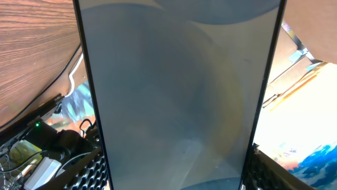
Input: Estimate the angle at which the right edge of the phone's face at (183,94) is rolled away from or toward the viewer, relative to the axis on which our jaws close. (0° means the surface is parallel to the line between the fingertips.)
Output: Toward by 1°
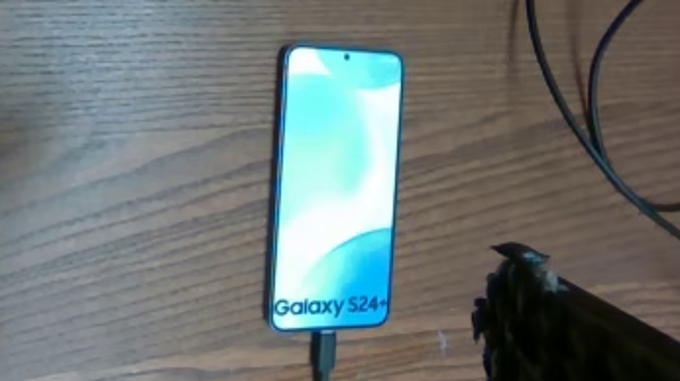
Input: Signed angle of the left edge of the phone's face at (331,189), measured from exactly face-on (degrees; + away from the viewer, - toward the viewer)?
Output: -31
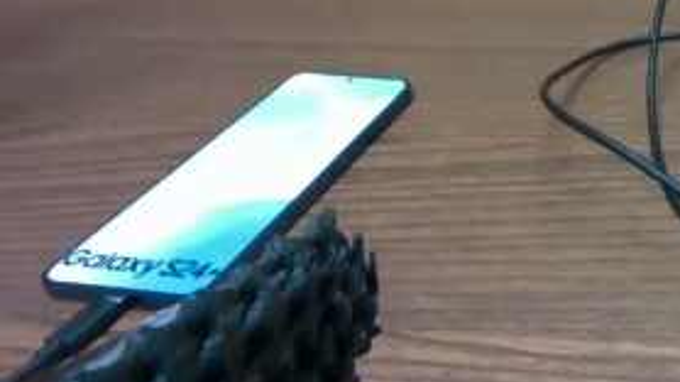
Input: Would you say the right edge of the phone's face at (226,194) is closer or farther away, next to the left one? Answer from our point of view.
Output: Closer
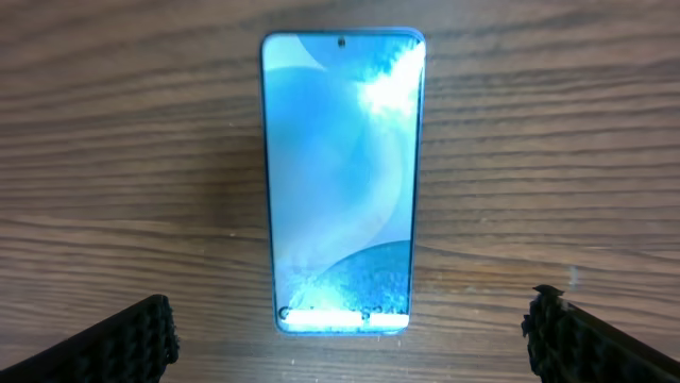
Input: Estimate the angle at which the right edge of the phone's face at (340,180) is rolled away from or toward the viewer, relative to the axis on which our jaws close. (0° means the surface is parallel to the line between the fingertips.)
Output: 0°
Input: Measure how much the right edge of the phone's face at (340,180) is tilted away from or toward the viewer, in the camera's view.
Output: 0°
